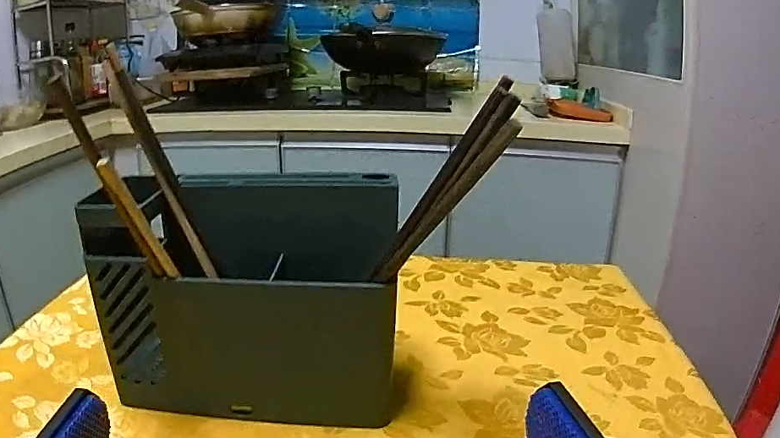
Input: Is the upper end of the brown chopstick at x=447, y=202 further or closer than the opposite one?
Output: Closer.
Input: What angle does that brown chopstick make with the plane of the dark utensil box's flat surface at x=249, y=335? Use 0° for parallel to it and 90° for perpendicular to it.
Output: 15°.
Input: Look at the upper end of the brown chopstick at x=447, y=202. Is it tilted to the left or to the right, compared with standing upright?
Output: To the right.
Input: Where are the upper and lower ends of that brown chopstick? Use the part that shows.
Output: x=517, y=120 and x=376, y=284
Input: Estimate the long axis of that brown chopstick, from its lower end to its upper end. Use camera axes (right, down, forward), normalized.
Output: (0.54, -0.66, -0.52)
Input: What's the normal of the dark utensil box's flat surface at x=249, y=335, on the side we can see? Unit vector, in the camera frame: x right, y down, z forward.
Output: (0.00, 0.34, -0.94)
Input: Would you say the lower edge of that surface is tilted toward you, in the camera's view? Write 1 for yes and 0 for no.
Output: 0
